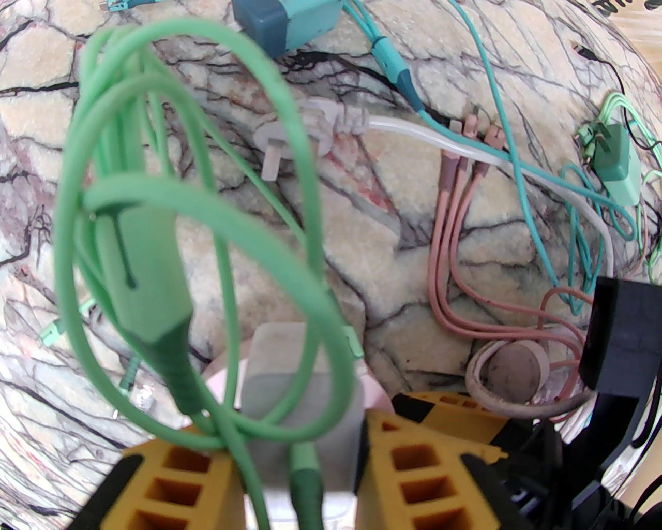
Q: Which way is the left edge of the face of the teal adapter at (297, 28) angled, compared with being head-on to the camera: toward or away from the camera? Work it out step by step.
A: Normal (right, down, forward): [0.53, 0.82, 0.21]
Result: toward
